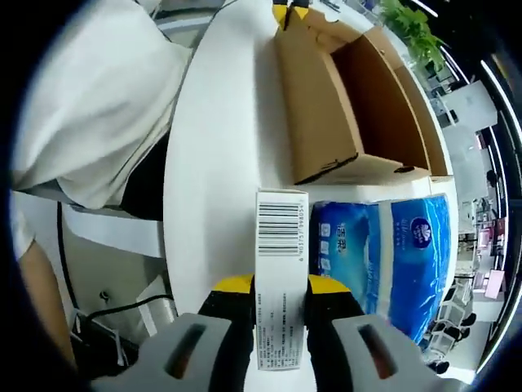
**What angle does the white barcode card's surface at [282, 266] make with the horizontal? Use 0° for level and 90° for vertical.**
15°

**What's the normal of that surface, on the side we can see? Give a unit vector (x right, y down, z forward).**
(0.03, -0.24, -0.97)

